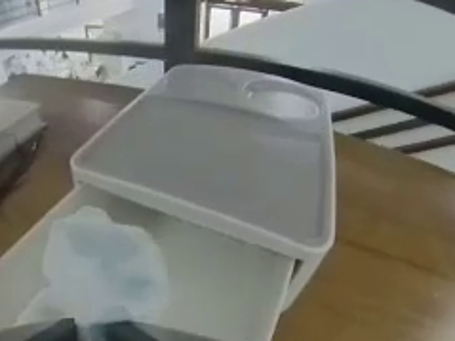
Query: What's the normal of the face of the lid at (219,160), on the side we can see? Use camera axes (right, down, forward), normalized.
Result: [0.17, -0.77, -0.62]
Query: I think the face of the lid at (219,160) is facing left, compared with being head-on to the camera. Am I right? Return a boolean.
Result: False
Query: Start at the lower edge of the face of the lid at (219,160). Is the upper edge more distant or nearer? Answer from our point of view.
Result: More distant.
